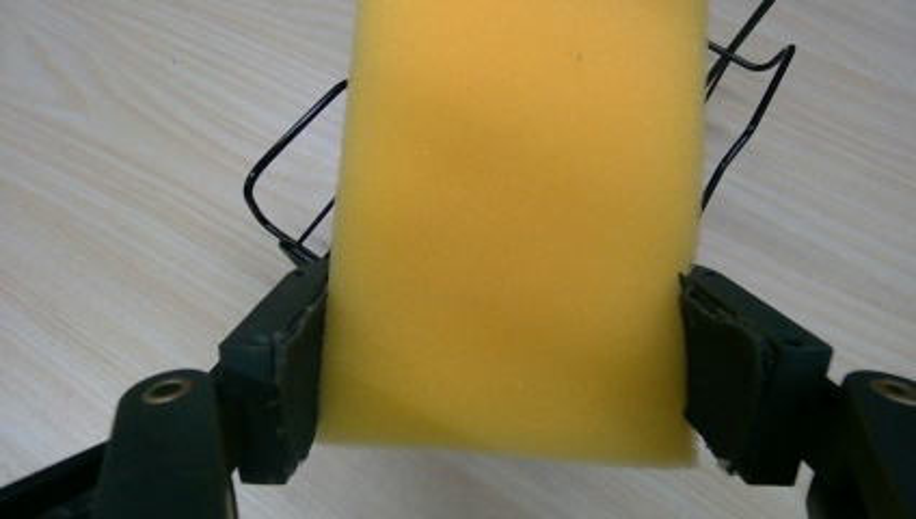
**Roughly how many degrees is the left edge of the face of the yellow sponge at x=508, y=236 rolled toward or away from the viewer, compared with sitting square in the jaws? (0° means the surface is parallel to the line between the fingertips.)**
0°

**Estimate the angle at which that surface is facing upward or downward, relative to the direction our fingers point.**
21° up

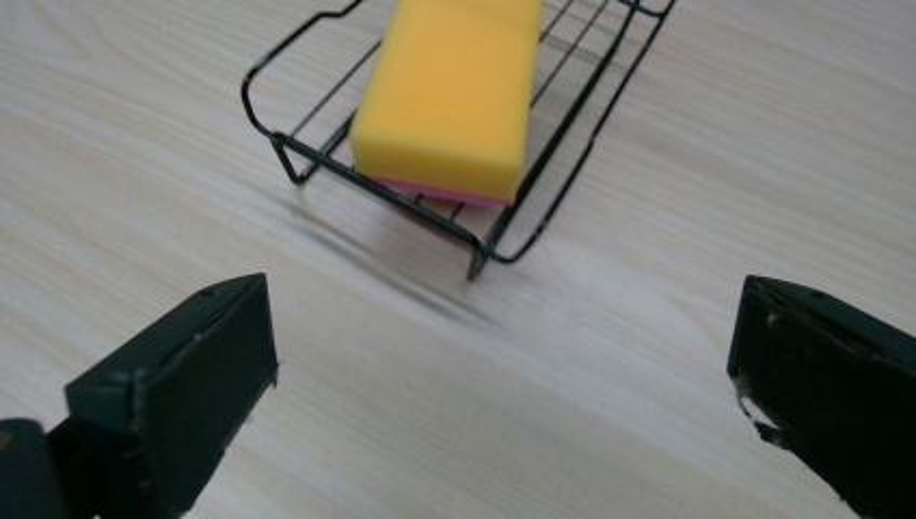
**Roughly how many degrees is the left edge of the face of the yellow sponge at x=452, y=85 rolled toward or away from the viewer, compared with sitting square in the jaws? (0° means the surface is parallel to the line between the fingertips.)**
3° toward

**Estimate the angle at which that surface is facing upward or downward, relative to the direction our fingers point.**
43° up

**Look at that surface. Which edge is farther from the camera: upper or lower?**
Upper

